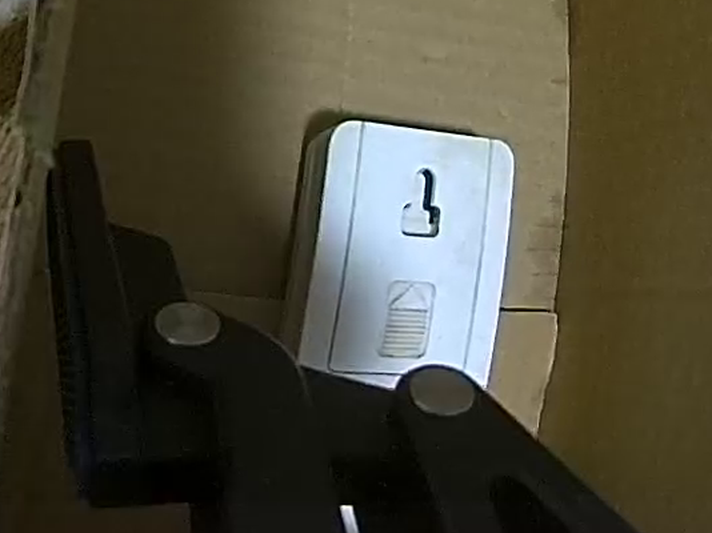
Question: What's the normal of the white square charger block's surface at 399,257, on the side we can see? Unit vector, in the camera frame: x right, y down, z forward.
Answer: (0.37, 0.03, -0.93)

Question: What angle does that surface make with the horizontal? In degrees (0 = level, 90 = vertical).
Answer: 4 degrees

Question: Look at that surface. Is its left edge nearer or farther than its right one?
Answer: nearer

